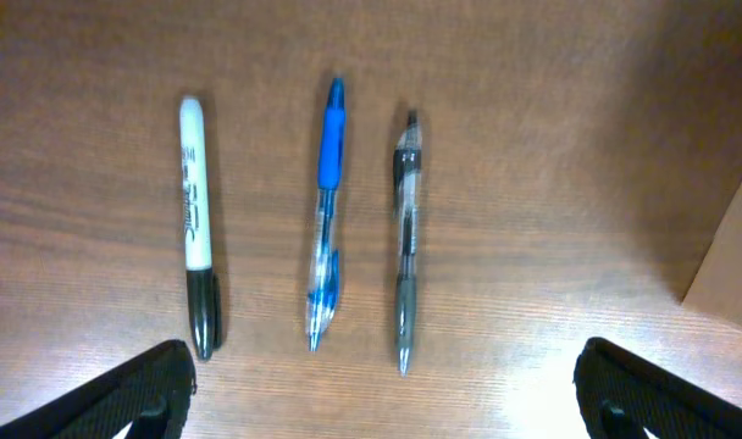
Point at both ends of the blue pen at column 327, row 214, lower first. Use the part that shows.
column 319, row 350 and column 336, row 78
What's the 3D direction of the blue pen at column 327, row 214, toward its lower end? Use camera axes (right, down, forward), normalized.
(-0.08, 0.98, 0.18)
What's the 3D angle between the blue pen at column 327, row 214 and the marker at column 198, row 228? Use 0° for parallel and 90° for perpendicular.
7 deg
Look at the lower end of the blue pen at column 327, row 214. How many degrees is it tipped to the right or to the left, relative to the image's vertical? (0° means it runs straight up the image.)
4 deg to the left
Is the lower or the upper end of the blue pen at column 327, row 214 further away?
the lower end
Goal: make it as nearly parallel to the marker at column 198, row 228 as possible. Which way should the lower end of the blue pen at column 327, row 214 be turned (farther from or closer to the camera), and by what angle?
turn it 5 deg closer to the camera
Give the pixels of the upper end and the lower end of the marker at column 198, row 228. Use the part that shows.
column 189, row 96 and column 207, row 359
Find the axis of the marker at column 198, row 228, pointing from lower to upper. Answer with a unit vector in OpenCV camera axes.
(-0.02, -0.99, -0.10)
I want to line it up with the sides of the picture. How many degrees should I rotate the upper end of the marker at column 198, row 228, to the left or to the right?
turn it 4 deg to the right
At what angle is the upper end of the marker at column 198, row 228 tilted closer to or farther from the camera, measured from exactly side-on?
6 deg closer to the camera
